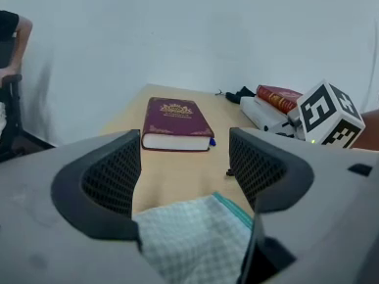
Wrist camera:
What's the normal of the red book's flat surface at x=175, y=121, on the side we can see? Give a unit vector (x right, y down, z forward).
[0.17, -0.80, -0.57]
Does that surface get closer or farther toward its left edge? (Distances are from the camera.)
Closer
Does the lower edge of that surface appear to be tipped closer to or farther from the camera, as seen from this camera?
Closer
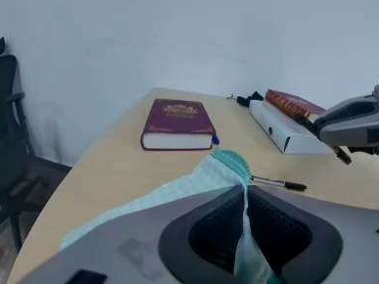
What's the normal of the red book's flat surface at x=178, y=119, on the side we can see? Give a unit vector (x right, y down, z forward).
[0.07, -0.83, -0.55]
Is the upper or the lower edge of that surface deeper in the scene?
Upper
